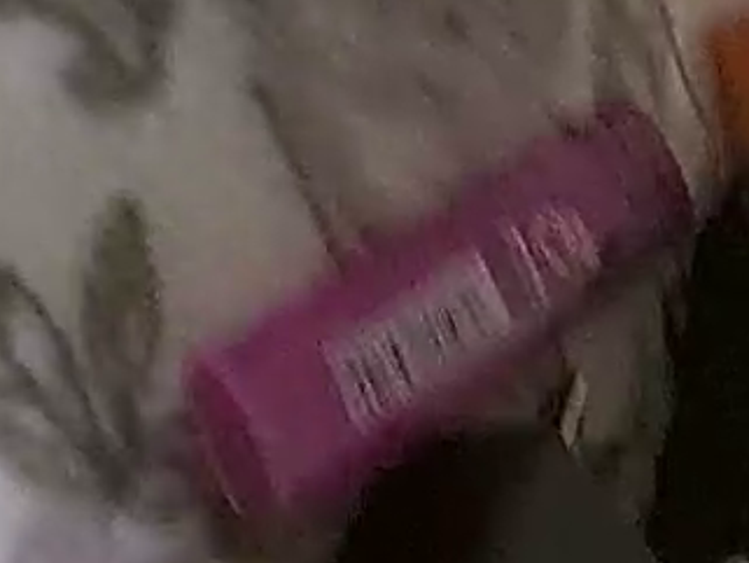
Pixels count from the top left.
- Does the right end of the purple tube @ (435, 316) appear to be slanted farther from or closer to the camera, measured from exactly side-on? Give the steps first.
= Ends: right (657, 129); left (199, 490)
Axis, left to right (right, down, forward): (0.68, -0.45, 0.58)
Result: Farther from the camera
